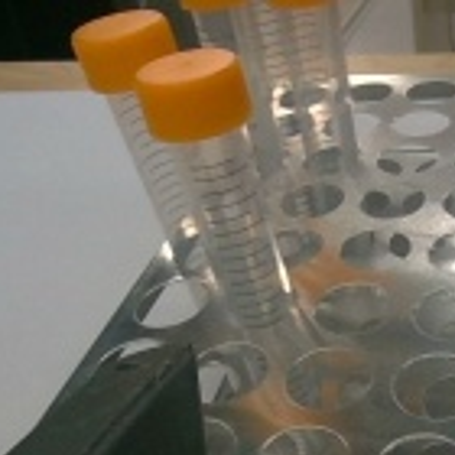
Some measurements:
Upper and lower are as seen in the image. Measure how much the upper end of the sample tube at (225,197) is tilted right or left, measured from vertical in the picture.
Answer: 18 degrees left
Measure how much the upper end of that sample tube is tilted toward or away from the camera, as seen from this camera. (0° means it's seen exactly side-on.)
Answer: 29 degrees toward the camera
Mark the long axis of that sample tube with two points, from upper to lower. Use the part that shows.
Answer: (178,54) and (267,325)
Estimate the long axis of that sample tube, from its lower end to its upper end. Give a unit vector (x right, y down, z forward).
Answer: (-0.26, -0.82, -0.51)
